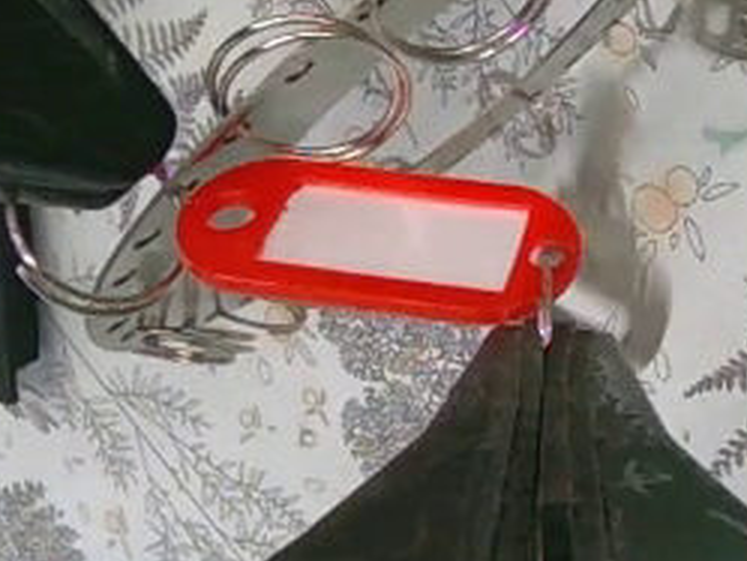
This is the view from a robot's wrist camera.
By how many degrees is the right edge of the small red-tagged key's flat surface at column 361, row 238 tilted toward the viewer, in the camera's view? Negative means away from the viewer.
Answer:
11
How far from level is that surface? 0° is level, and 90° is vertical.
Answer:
45 deg
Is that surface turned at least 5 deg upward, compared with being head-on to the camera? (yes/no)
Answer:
yes
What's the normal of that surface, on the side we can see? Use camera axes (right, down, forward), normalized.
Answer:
(-0.17, -0.34, -0.92)
